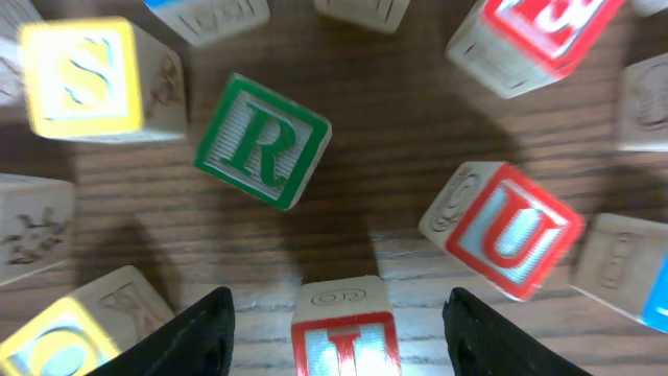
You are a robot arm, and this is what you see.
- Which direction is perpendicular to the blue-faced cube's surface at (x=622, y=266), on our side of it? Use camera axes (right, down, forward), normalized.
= x=-0.96, y=-0.29, z=-0.02
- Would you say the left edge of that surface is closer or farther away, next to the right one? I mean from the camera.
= farther away
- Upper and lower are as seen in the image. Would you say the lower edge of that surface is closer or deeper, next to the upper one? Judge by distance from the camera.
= closer
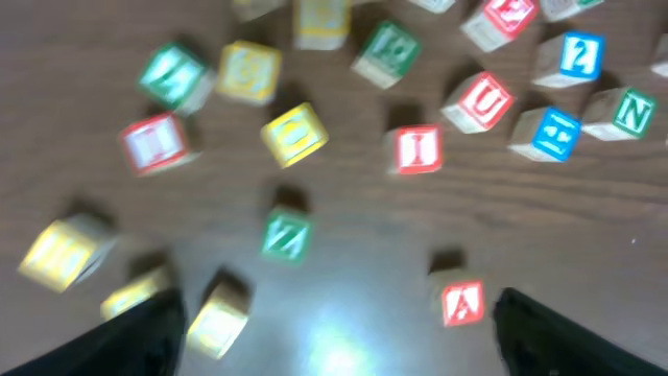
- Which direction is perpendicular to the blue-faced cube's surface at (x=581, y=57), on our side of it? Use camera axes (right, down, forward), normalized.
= x=0.09, y=0.09, z=-0.99
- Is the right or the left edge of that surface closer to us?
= left
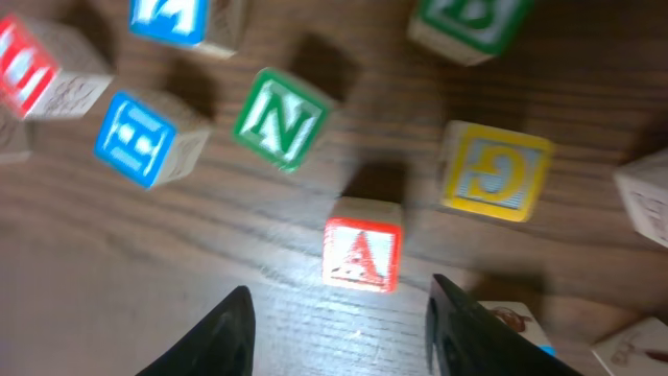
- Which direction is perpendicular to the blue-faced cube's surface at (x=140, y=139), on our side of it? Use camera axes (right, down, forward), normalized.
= x=-0.16, y=0.23, z=-0.96
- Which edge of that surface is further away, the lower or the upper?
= lower
